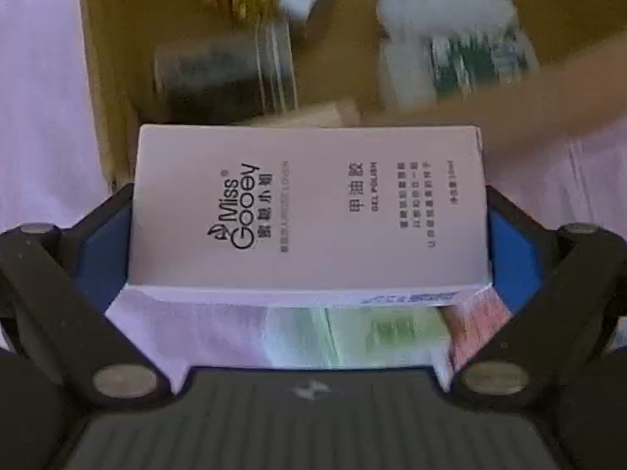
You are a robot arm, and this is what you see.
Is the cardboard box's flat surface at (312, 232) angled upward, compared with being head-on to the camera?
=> Yep.
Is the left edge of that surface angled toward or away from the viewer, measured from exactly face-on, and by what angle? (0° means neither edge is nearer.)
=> Away by 1 deg.
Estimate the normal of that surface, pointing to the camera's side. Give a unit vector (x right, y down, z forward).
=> (-0.01, -0.24, -0.97)
